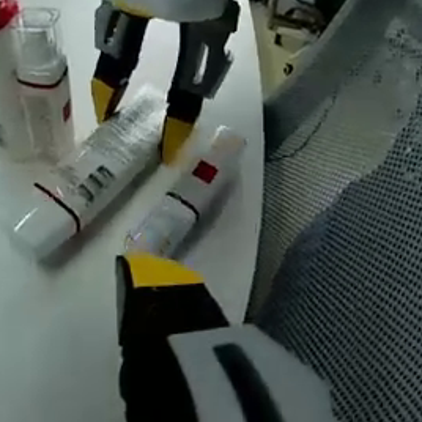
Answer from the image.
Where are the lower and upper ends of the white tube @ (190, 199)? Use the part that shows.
(138, 260) and (237, 134)
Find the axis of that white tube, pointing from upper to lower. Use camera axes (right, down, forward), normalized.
(-0.51, 0.70, -0.50)
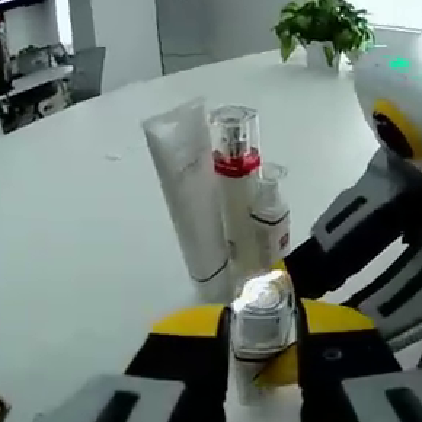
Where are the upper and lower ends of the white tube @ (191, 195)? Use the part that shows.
(173, 103) and (213, 286)
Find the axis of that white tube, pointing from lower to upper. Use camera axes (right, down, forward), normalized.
(-0.15, -0.82, -0.55)
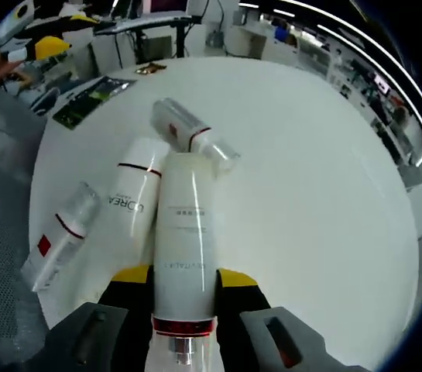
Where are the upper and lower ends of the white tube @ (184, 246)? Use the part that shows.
(187, 153) and (181, 337)
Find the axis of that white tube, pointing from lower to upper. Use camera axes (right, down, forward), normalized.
(-0.04, -0.86, 0.51)
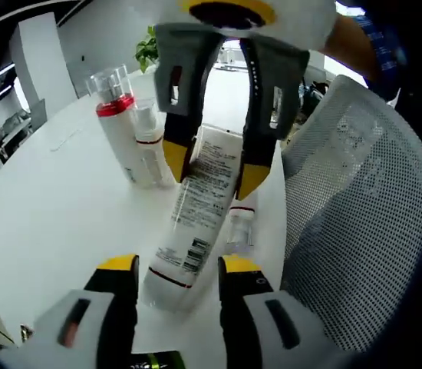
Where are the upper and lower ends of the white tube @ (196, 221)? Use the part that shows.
(228, 131) and (157, 306)
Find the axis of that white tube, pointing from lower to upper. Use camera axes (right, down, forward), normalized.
(0.33, -0.90, 0.29)
